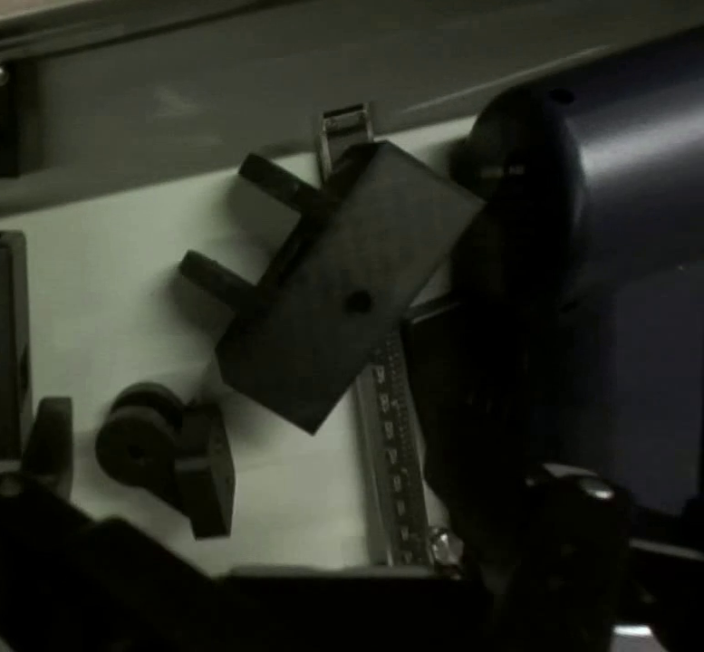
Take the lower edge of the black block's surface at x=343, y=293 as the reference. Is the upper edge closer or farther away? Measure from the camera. Closer.
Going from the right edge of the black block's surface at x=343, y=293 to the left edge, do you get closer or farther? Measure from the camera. Closer.
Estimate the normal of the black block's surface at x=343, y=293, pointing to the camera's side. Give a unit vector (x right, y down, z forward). [0.22, 0.20, -0.95]
